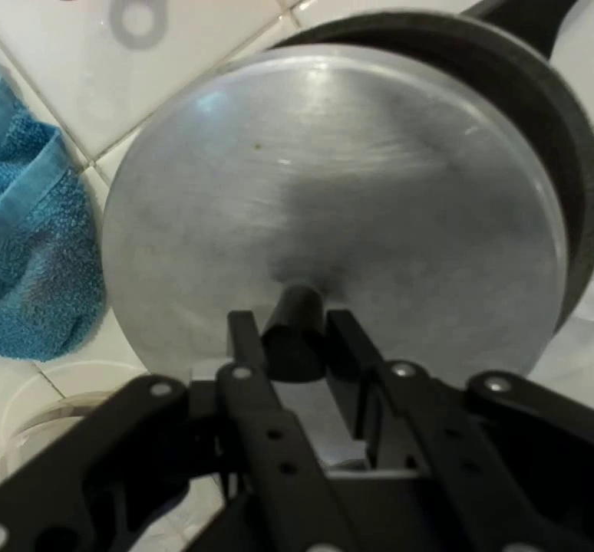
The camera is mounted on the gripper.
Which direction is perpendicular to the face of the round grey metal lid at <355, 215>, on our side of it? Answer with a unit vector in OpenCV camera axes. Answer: [-0.15, 0.49, -0.86]
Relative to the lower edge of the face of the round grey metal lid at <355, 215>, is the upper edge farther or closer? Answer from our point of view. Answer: closer
